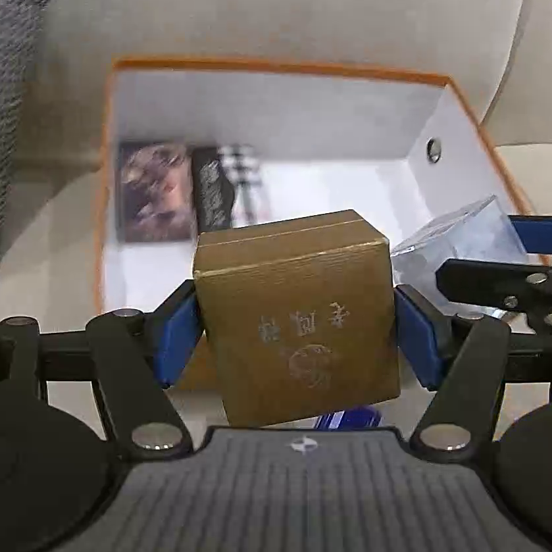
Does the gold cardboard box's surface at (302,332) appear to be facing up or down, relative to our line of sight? down
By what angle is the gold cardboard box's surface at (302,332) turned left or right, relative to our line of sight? right by 8°
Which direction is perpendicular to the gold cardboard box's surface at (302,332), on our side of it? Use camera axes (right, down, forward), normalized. (0.08, 0.31, -0.95)
